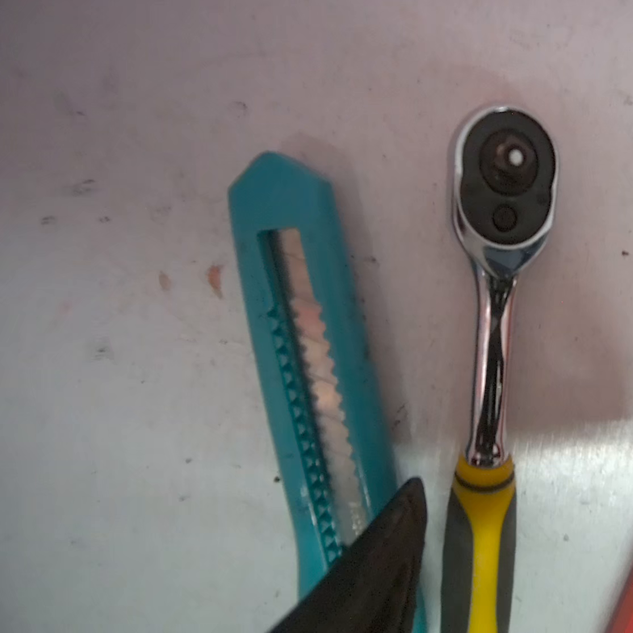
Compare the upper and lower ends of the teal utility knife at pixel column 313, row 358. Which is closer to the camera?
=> The upper end
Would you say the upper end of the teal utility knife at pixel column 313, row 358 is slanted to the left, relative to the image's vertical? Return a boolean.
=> True
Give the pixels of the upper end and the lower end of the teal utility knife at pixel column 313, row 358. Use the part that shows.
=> column 271, row 152 and column 357, row 568
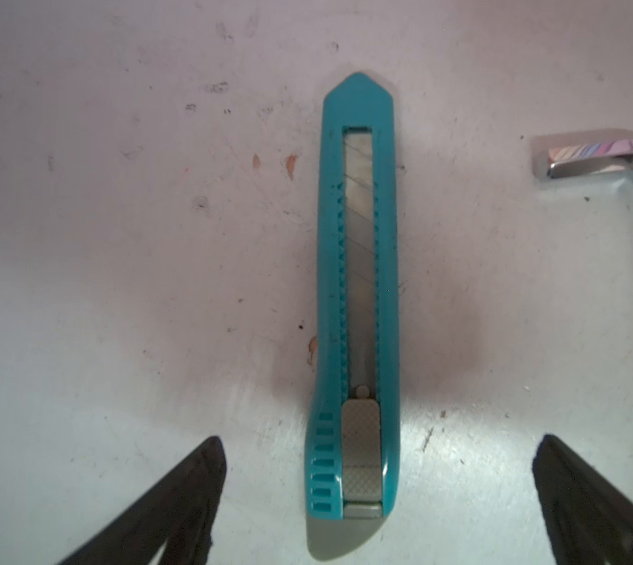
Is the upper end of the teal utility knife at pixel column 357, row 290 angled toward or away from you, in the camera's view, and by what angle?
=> 6° toward me
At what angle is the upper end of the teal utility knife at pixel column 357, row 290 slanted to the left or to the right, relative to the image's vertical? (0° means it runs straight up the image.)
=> 2° to the right
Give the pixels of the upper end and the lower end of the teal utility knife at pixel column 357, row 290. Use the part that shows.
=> column 363, row 73 and column 351, row 519
